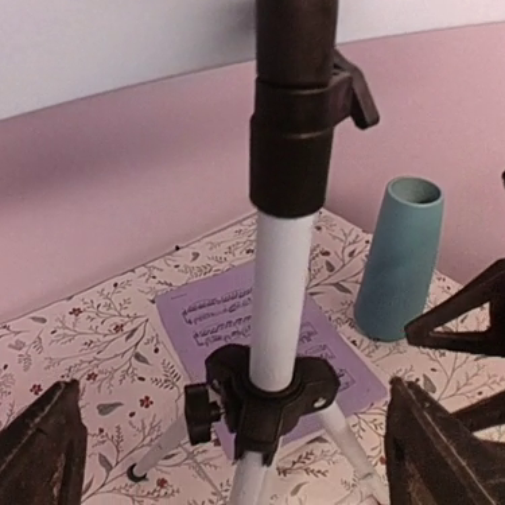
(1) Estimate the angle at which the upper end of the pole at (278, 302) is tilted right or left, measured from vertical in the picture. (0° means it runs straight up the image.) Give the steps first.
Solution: Ends: upper (286, 212); lower (268, 391)
Result: right by 6 degrees
